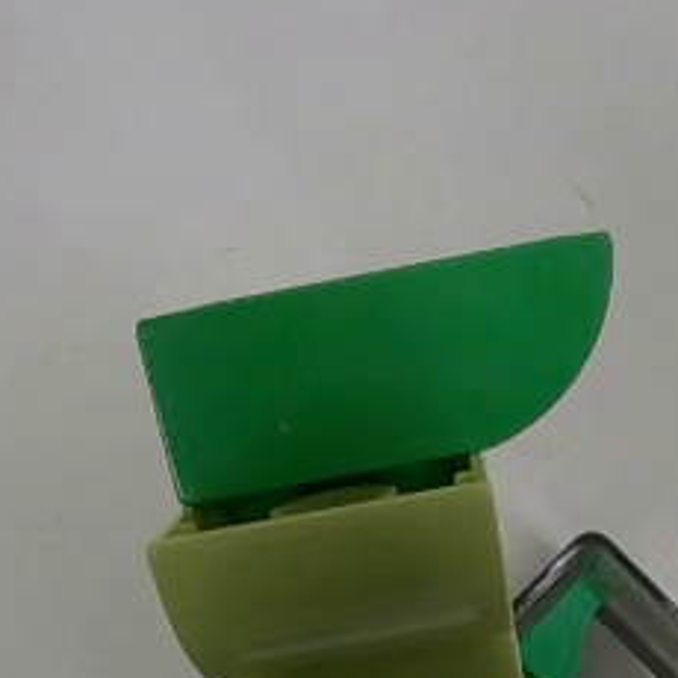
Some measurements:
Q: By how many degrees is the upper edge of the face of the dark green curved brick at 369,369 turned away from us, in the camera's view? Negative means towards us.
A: -5
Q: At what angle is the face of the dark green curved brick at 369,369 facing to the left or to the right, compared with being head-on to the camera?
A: To the left by 3 degrees
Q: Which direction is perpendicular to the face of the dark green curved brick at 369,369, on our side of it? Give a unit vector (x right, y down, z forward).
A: (-0.07, 0.06, -1.00)
